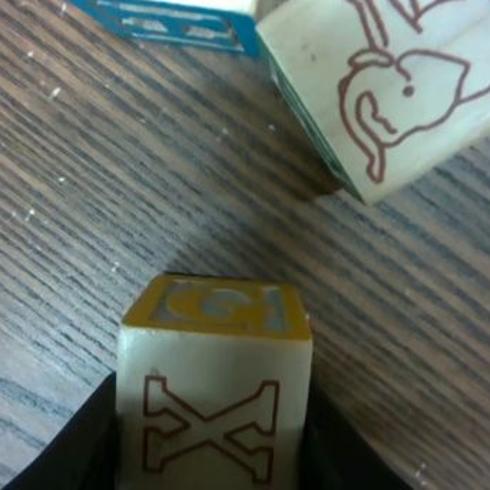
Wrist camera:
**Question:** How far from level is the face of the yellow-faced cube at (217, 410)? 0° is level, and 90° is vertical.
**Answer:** 6 deg.

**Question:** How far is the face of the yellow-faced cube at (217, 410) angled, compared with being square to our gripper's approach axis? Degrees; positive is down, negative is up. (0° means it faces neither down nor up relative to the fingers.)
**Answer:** -19

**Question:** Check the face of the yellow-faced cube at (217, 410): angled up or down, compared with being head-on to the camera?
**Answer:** Down.

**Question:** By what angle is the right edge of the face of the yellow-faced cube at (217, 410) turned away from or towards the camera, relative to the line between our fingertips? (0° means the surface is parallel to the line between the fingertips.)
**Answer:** Towards the camera by 2 deg.

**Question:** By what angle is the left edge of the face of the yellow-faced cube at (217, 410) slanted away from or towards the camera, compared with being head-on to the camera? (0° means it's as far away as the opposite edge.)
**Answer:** Away from the camera by 4 deg.

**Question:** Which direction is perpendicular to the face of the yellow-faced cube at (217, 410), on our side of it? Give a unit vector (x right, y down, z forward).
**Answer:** [0.00, 0.13, -0.99]

